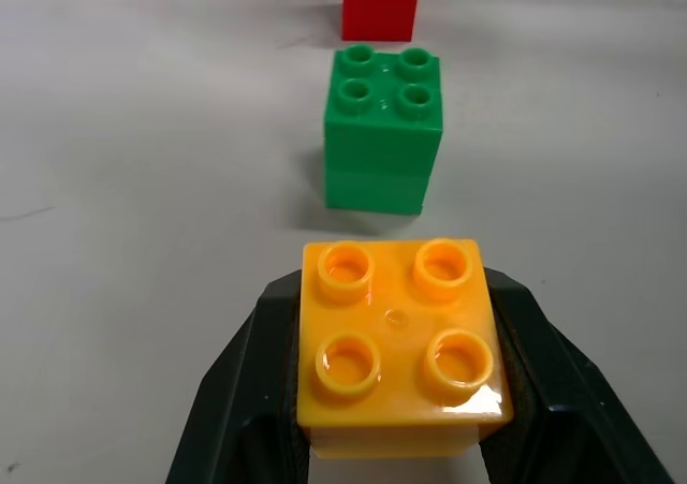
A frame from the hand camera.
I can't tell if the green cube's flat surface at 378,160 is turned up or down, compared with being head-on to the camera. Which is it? Down
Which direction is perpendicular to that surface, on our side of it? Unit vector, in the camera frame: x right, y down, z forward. [-0.11, 0.79, -0.61]
